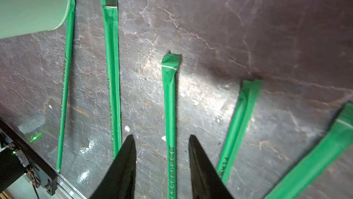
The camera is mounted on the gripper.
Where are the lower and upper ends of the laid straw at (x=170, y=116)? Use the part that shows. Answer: (x=172, y=198) and (x=168, y=52)
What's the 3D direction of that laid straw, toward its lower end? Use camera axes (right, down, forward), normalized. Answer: x=0.00, y=0.83, z=0.55
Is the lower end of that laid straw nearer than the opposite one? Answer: No.
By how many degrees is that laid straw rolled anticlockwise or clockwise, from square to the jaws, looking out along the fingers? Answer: 3 degrees anticlockwise.
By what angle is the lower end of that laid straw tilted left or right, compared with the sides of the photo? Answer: 1 degree right.
